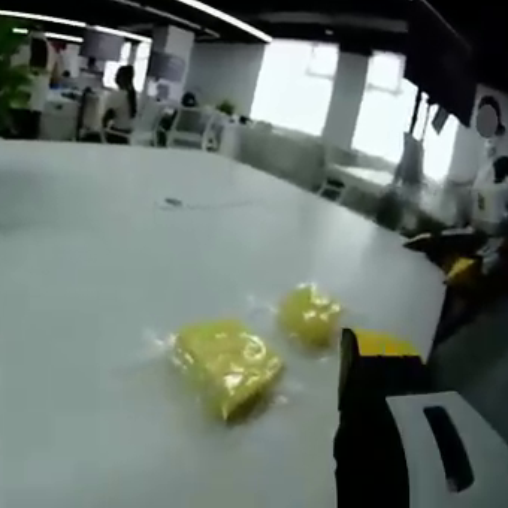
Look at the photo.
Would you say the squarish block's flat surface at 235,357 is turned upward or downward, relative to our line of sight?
up

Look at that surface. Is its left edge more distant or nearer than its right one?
nearer

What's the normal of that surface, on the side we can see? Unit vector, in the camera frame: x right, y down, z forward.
(0.31, -0.84, -0.44)

